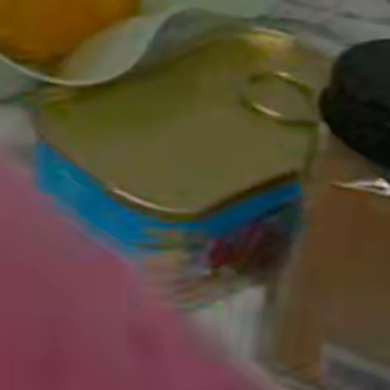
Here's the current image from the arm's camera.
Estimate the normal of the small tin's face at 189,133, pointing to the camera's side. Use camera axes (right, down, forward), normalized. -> (0.13, -0.70, -0.70)
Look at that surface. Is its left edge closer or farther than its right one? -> closer
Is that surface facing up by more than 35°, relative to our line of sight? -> yep
